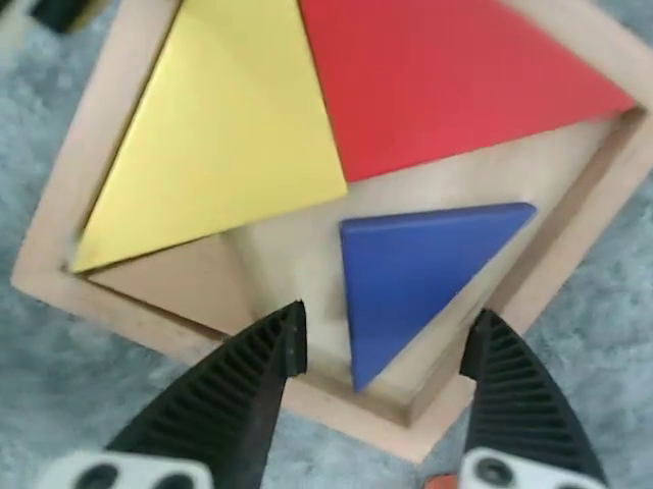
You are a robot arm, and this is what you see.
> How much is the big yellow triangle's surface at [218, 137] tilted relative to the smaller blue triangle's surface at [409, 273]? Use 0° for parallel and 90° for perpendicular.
8°
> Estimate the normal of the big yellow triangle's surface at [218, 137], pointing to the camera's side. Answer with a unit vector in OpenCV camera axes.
[-0.02, 0.30, -0.95]
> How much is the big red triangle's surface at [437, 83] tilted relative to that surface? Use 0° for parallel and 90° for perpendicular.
4°
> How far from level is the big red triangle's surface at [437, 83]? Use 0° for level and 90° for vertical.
2°
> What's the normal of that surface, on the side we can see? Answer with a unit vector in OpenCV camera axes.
[0.05, 0.32, -0.95]
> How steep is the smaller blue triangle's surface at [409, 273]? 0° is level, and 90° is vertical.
6°
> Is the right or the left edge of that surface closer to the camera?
Left
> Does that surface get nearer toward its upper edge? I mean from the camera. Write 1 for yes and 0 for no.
1
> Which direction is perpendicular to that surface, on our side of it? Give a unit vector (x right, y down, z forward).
[0.07, 0.39, -0.92]
